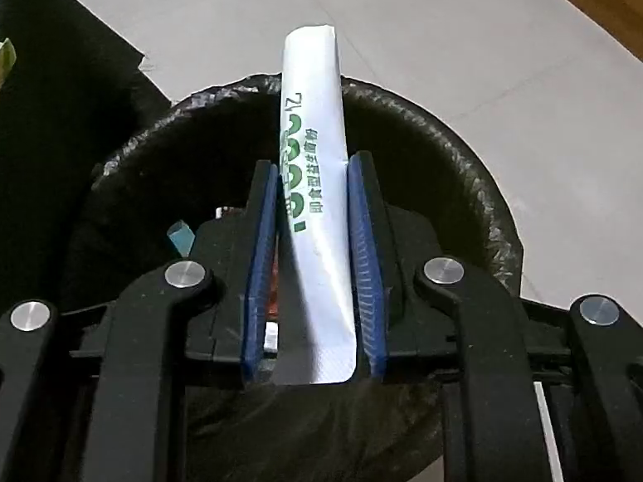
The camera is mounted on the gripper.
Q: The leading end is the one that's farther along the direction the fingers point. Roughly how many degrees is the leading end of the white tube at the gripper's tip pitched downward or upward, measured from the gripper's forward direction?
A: 33° upward
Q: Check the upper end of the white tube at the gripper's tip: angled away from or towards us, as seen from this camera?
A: Away from us
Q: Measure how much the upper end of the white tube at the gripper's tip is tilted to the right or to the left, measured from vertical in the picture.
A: 3° to the left
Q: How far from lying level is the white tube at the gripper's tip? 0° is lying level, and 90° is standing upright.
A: 4°
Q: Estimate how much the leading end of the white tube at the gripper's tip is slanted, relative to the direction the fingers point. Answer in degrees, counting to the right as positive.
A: -3
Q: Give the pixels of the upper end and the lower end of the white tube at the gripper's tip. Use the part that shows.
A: (306, 26) and (327, 383)
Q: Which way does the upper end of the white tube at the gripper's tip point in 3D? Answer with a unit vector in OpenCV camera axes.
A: x=-0.06, y=-0.93, z=0.36
